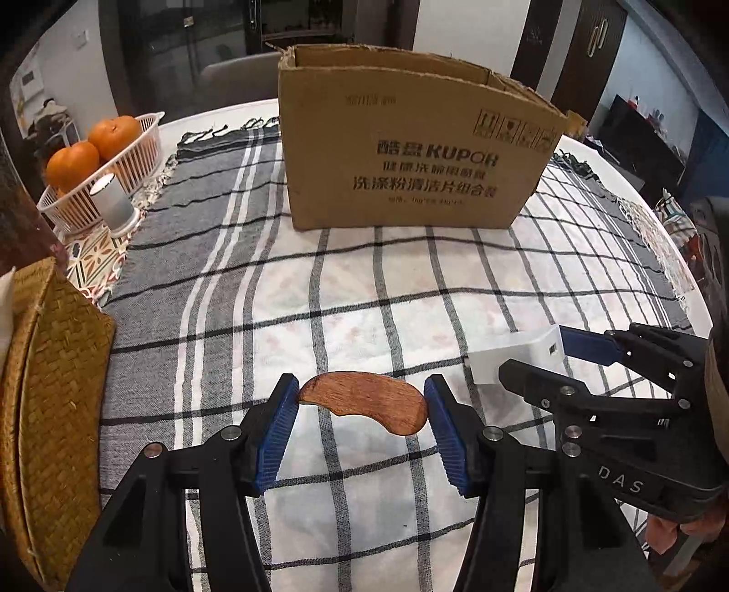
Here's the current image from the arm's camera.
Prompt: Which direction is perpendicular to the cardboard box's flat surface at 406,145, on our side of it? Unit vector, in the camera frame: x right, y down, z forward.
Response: (0.12, 0.86, -0.50)

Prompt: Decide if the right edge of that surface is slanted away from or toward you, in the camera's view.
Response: Away

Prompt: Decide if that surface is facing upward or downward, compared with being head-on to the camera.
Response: Down

